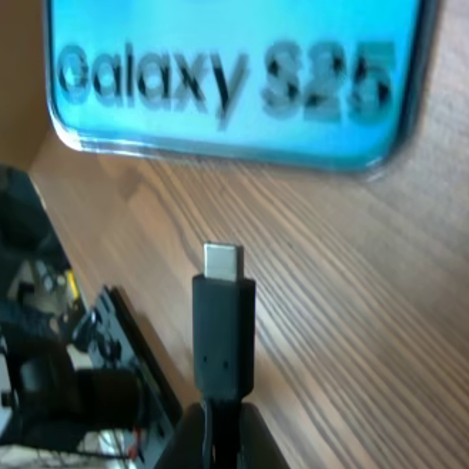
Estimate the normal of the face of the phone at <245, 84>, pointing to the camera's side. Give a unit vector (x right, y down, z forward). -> [-0.49, 0.17, -0.86]
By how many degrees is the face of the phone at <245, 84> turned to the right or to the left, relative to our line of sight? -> 28 degrees to the left
